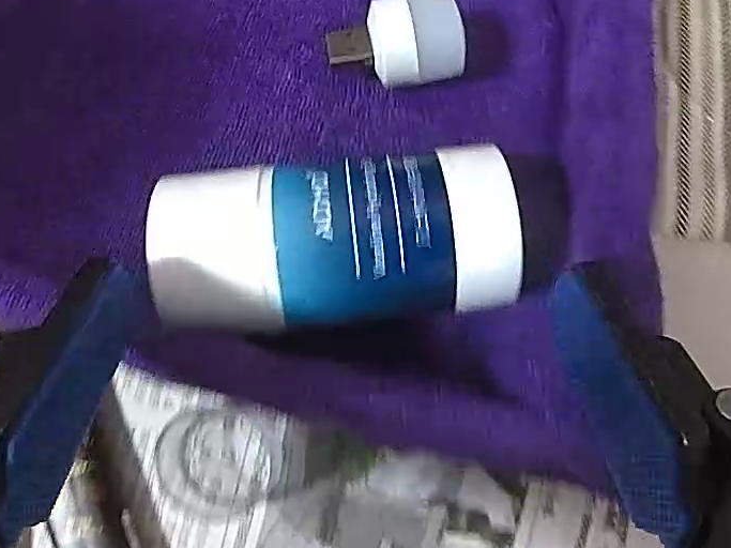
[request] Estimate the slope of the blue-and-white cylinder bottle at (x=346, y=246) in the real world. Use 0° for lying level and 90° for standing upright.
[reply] 1 degree.
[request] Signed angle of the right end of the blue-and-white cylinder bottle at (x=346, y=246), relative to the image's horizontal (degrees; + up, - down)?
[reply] 6
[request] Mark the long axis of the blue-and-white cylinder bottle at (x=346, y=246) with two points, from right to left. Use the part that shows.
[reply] (x=547, y=221) and (x=144, y=260)
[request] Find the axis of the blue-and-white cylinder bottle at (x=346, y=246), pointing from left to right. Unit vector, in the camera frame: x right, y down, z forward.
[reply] x=0.99, y=-0.10, z=0.01
